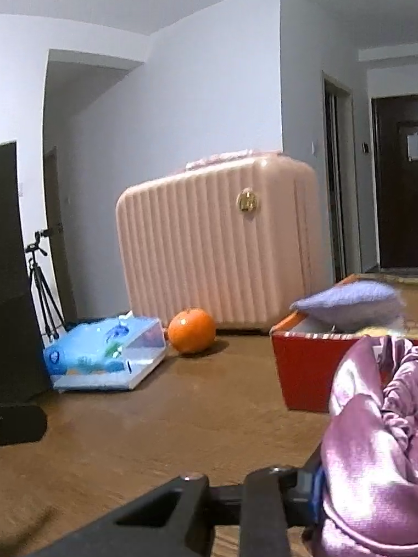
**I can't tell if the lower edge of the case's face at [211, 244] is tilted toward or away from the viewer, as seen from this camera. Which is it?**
Away.

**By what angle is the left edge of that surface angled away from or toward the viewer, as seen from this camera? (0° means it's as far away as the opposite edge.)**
Away by 35 degrees.

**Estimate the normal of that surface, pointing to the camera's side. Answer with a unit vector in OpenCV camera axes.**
x=-0.57, y=0.21, z=-0.79

